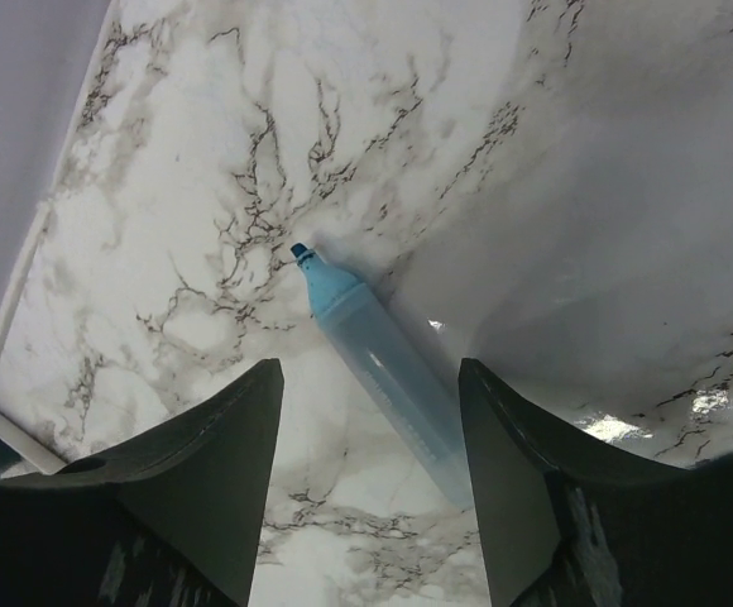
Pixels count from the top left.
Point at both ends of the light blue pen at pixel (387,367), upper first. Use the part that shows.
(300,241) and (479,501)
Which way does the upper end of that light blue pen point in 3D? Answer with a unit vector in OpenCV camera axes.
[-0.56, -0.83, -0.04]
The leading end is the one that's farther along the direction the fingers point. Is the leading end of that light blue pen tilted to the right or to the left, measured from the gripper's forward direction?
to the left
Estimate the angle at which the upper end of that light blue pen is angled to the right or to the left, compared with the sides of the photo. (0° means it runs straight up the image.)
to the left by 34 degrees
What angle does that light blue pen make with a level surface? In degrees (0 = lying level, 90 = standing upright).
4 degrees
